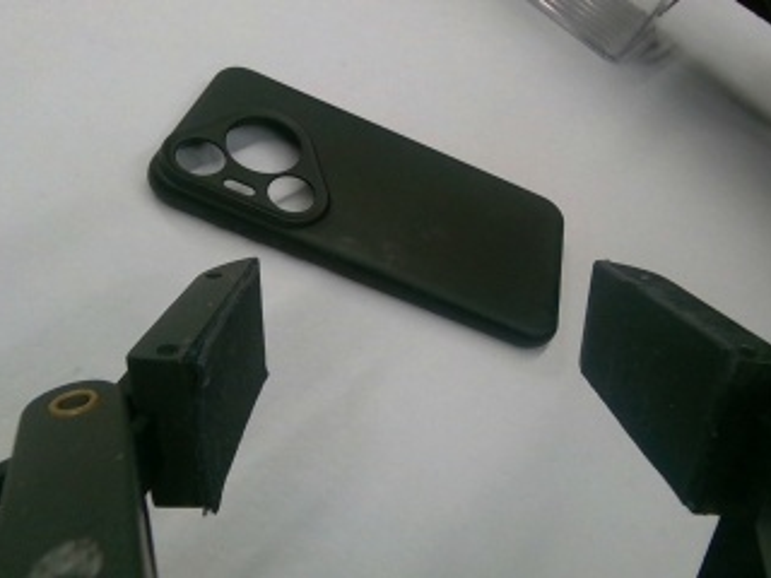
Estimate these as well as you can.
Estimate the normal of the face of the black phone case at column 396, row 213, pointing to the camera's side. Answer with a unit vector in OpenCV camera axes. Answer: [0.30, -0.49, -0.82]
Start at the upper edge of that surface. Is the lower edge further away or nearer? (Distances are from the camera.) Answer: nearer
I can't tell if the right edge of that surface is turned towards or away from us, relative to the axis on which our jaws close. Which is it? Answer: away
